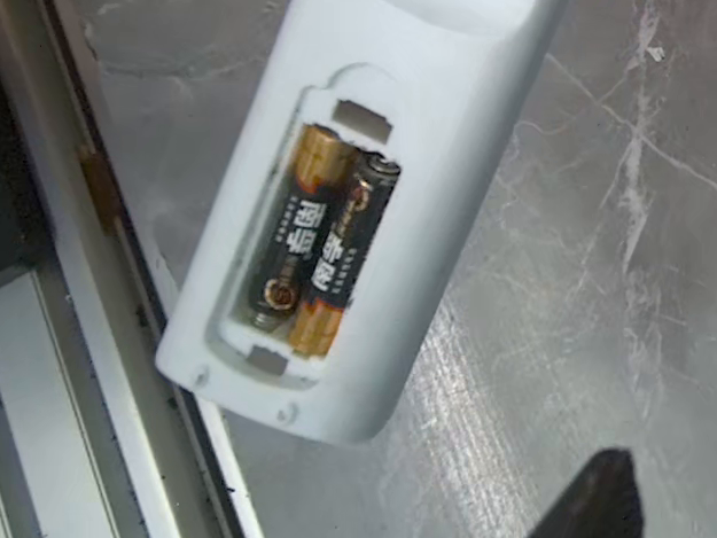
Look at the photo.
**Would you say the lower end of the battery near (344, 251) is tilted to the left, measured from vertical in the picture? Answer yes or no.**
Yes

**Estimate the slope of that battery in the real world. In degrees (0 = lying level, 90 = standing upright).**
26°

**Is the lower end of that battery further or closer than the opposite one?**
Further

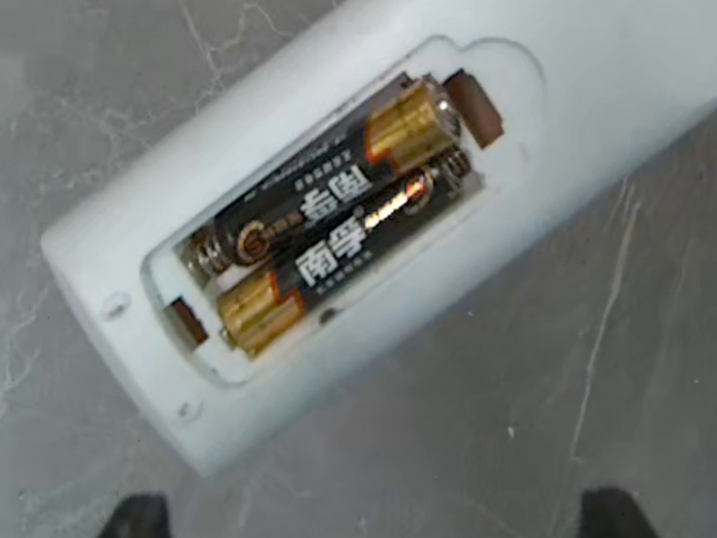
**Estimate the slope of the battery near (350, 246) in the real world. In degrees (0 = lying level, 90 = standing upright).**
25°

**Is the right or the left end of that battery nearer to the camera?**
The right end

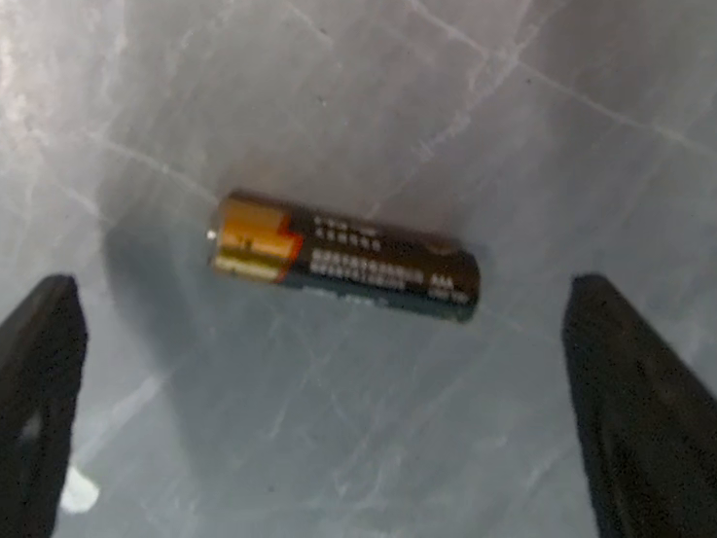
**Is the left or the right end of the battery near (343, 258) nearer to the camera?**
The left end

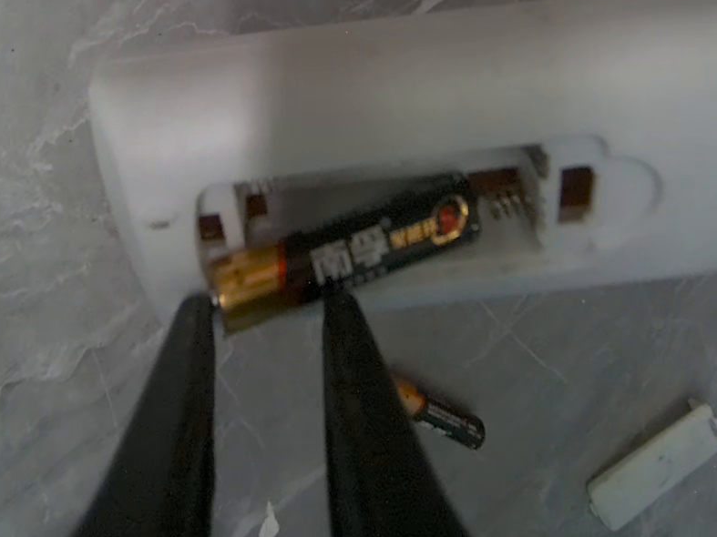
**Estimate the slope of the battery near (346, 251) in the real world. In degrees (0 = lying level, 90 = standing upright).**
6°

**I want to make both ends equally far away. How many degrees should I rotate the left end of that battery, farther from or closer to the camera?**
Turn it farther from the camera by 5°

